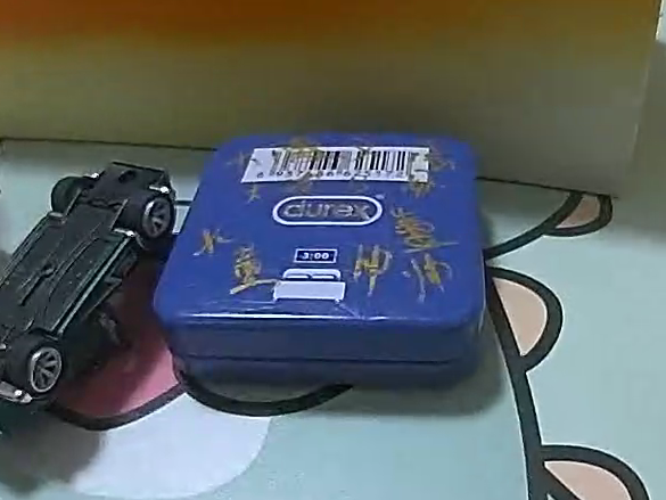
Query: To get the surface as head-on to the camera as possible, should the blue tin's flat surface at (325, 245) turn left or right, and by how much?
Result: turn it right by 4 deg
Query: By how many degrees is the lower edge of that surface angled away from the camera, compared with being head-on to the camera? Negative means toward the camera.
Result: -47
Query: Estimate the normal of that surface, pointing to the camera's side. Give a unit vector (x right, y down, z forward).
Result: (-0.03, -0.72, -0.69)
